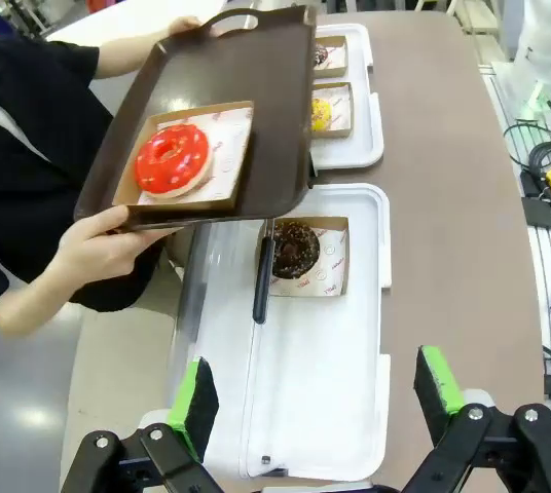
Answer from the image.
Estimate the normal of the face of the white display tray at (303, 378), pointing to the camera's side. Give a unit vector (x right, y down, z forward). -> x=-0.23, y=-0.43, z=-0.87
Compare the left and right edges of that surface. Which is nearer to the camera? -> right
